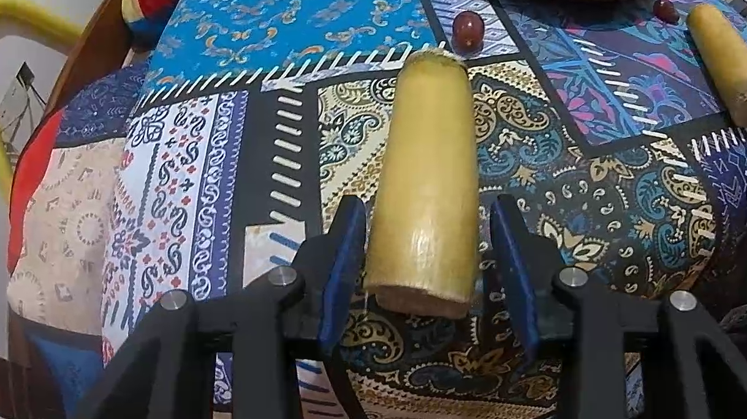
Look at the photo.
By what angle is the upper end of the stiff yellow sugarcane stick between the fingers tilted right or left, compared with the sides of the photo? 4 deg right
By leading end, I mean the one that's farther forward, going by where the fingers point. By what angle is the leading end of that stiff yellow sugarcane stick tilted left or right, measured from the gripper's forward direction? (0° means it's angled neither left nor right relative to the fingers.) 4 deg right
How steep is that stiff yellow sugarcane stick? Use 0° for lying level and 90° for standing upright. 2 deg
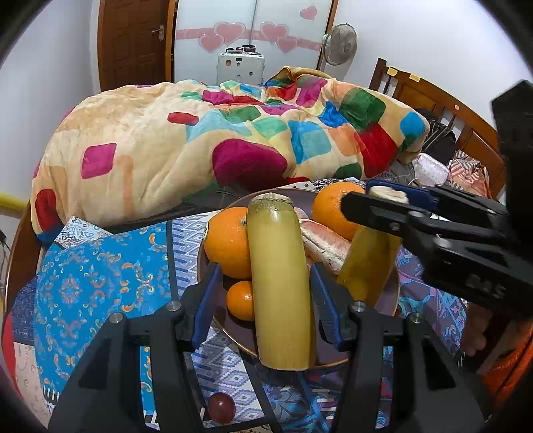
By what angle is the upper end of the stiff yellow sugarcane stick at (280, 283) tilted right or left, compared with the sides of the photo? 7 deg left
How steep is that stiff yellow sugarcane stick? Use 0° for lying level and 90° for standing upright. 17 deg
